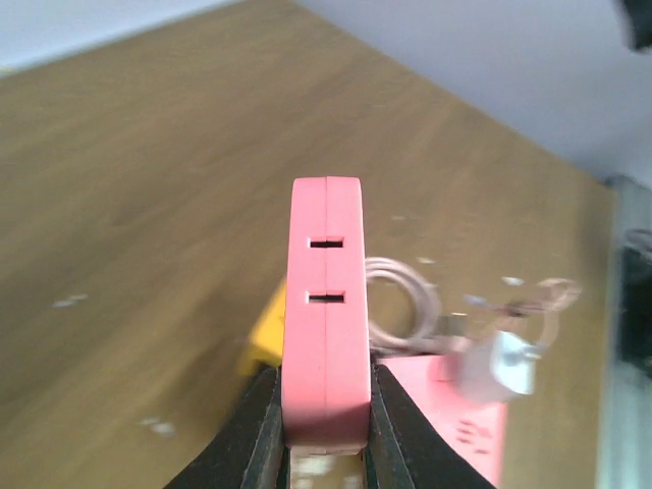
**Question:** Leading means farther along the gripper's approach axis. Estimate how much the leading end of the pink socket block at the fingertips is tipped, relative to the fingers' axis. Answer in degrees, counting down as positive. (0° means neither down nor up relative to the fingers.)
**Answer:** -37

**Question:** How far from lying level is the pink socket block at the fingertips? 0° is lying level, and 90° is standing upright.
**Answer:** 9°.

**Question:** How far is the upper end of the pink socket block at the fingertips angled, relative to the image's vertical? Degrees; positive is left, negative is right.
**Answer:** -1

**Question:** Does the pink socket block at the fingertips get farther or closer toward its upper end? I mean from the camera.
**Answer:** Farther.

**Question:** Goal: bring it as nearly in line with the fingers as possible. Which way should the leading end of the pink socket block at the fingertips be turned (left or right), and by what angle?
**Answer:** Turn it left by 1°.

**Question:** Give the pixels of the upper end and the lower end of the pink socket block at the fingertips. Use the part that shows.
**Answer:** (325,177) and (323,453)

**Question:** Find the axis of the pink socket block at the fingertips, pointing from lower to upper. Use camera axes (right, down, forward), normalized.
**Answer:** (0.01, -0.88, 0.47)

